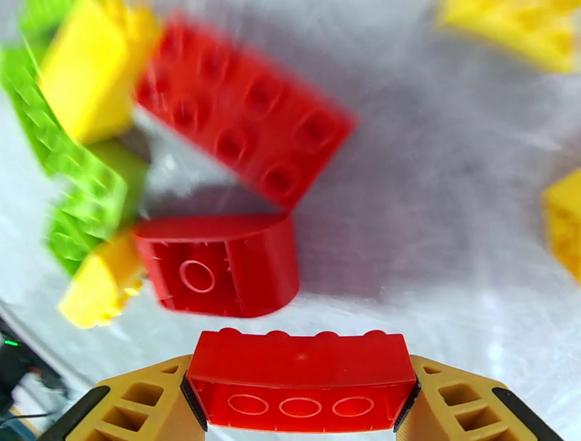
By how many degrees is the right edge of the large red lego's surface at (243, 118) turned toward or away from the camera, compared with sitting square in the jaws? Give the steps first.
Normal (right, down, forward): [-0.14, 0.37, -0.92]
Line between the fingertips: [1.00, -0.01, -0.03]
Result: toward the camera by 6°
